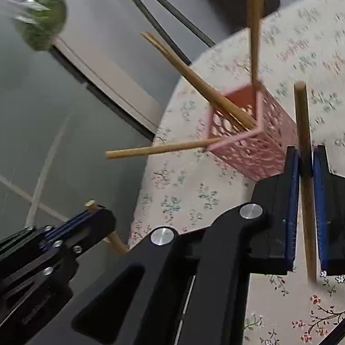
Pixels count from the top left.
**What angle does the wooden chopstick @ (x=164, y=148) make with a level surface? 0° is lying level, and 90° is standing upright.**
53 deg

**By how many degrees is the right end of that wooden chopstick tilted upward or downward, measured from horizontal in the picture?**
Up by 7 deg

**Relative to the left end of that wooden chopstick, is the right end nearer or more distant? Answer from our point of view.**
More distant

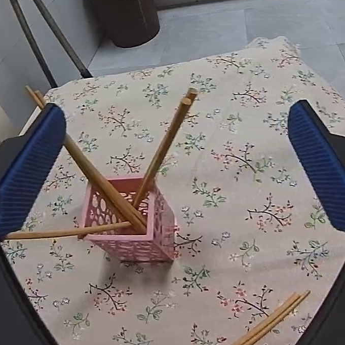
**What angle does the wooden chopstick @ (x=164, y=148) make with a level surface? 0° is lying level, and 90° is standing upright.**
56 deg

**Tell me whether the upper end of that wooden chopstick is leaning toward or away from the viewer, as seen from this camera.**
Toward

